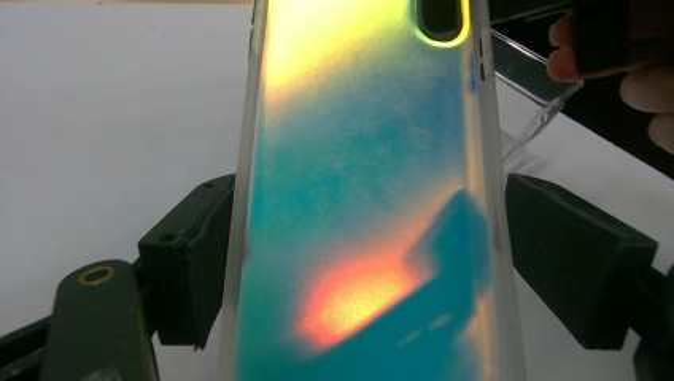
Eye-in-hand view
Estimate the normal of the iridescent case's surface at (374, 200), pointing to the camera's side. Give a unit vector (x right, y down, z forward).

(0.05, -0.25, -0.97)

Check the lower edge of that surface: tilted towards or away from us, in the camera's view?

towards

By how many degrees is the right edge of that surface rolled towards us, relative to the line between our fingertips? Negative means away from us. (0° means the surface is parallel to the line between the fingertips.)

-3

